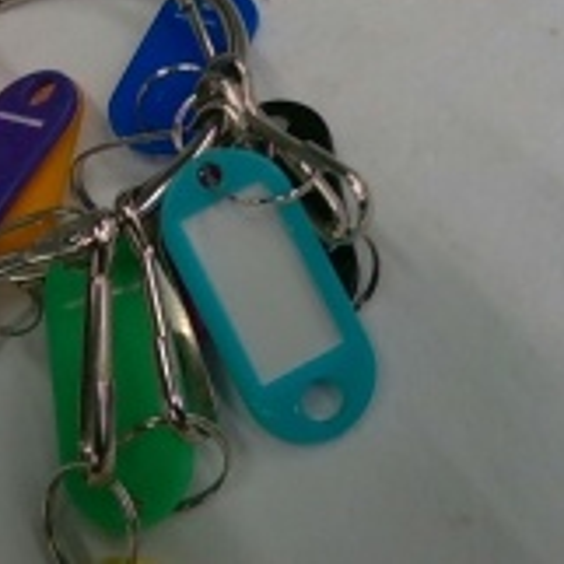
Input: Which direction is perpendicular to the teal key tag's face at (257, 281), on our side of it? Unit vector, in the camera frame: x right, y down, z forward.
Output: (0.10, -0.07, -0.99)
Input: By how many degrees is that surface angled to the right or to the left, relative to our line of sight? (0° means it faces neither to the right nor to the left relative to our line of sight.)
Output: right by 4 degrees
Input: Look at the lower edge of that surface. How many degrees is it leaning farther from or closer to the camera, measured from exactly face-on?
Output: closer by 4 degrees
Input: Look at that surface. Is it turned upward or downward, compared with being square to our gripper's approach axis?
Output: up
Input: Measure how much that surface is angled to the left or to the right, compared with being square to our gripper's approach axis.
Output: right by 1 degree
